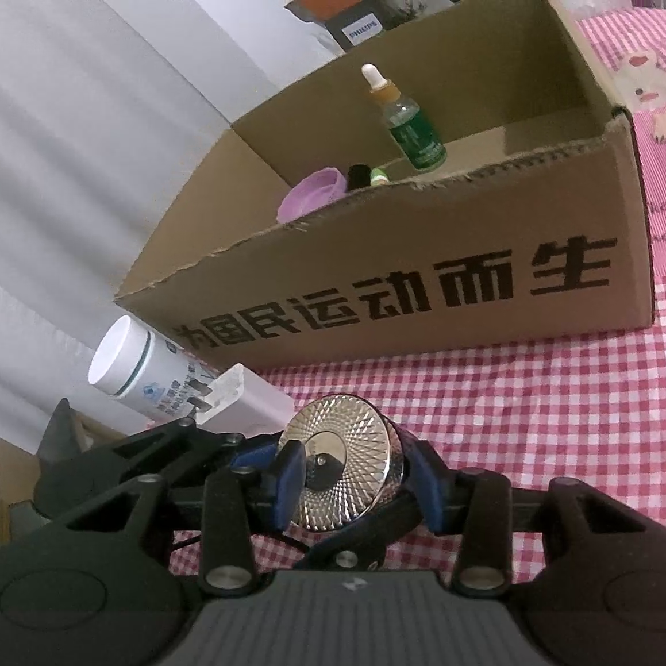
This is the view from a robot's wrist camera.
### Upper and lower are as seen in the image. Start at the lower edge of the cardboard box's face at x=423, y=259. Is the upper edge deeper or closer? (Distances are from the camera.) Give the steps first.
Normal (right, down, forward): (-0.24, 0.86, -0.45)
Result: closer

